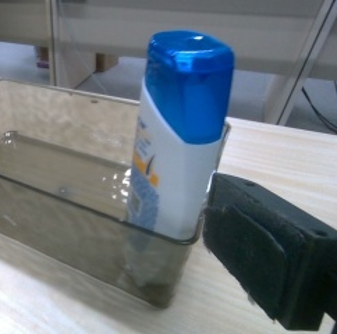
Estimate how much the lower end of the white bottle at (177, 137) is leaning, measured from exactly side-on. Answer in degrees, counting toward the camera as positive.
-27
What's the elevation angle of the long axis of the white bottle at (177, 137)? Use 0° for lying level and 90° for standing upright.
83°
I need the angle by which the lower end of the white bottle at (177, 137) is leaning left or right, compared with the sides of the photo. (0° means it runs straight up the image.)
left by 12°
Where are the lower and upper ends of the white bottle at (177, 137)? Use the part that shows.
(157, 234) and (198, 31)
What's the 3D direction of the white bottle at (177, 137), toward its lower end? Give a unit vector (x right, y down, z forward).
[-0.16, 0.85, 0.50]
